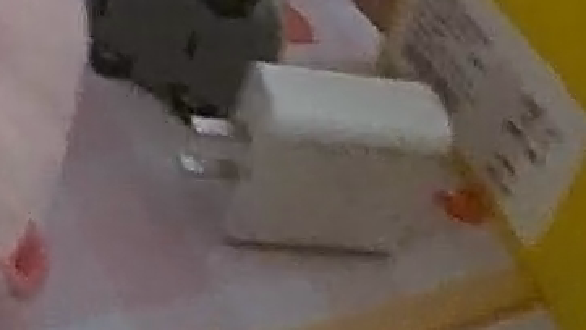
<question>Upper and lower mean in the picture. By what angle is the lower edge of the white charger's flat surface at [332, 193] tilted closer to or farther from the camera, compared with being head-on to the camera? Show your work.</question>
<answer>Normal (right, down, forward): [0.21, 0.64, -0.74]
Result: Farther by 42°</answer>
